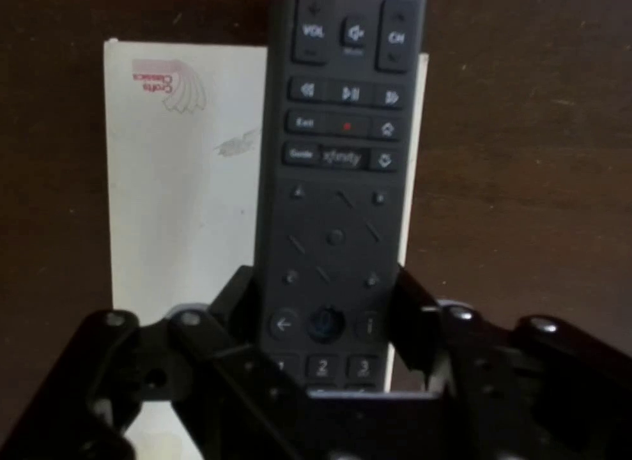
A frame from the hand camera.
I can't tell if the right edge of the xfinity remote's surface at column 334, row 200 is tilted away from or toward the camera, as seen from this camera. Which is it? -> away from the camera
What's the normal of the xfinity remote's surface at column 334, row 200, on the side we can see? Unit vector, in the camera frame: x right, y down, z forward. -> x=0.29, y=0.13, z=-0.95
